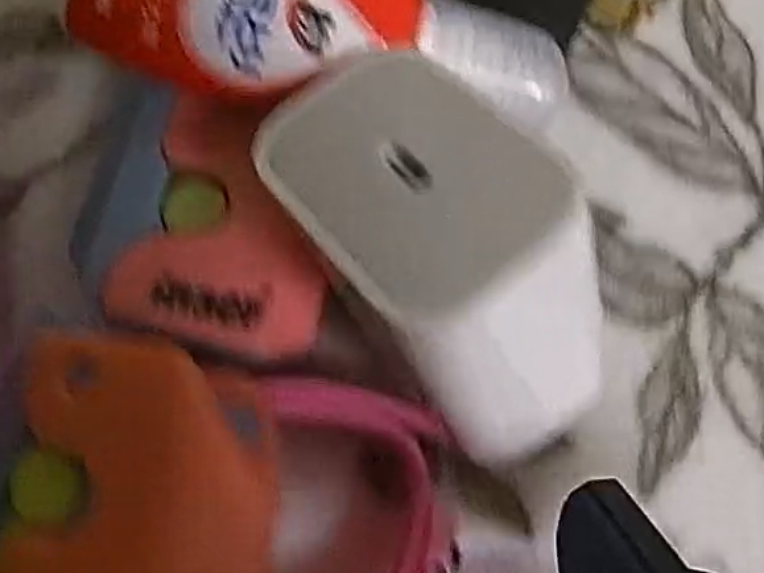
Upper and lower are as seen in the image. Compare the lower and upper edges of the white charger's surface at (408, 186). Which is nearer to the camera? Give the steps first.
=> Normal (right, down, forward): [-0.27, -0.56, -0.78]
Result: lower
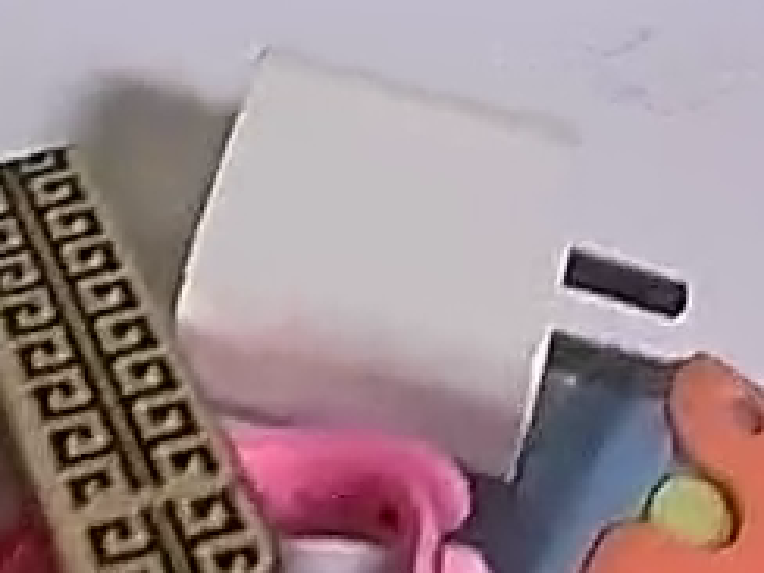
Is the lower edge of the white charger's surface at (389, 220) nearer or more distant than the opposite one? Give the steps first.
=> Normal (right, down, forward): [0.14, -0.56, -0.81]
Result: nearer
